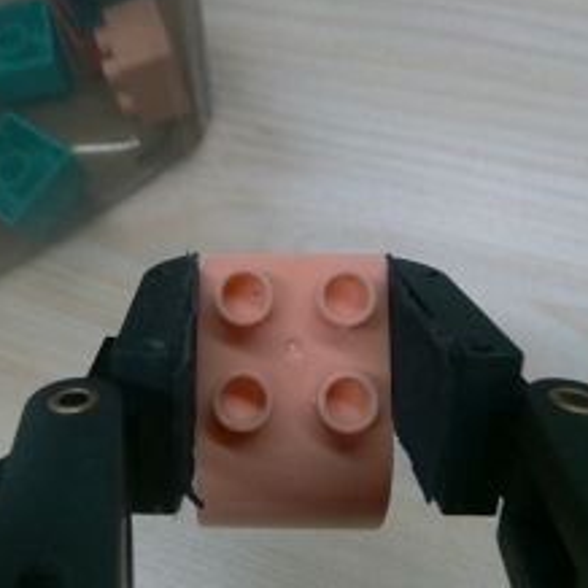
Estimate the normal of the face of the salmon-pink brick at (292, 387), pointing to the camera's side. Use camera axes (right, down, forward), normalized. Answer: [0.08, -0.20, -0.98]
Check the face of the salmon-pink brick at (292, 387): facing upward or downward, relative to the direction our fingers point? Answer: Upward
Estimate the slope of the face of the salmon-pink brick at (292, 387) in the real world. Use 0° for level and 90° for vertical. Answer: 9 degrees
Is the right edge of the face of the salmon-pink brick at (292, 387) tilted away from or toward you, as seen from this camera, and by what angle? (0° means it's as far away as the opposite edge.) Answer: 4 degrees away from me
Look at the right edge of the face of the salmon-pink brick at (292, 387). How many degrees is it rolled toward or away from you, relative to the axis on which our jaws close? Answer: 1 degree toward me
